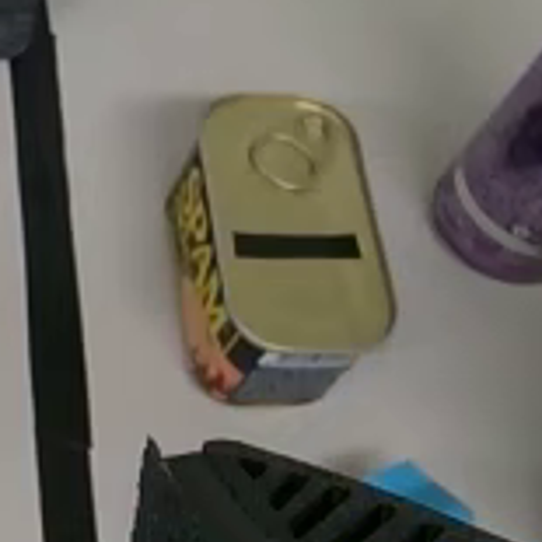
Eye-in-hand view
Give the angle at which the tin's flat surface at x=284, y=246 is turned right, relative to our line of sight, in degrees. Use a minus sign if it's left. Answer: 22
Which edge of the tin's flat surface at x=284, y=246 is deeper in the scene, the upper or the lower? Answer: The upper edge.
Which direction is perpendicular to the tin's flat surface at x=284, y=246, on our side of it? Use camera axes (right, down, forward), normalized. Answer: (0.32, -0.50, -0.80)
